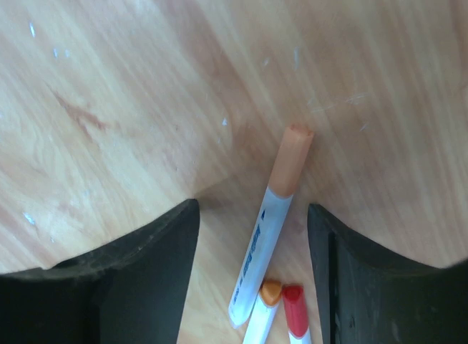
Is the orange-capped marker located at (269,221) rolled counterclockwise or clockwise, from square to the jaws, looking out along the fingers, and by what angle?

19 degrees CW

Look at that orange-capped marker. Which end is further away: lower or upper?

lower

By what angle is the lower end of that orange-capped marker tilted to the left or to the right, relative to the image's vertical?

19 degrees left

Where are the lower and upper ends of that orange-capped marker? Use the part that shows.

(233,327) and (302,125)

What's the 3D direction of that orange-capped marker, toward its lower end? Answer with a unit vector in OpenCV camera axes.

(-0.23, 0.88, 0.42)

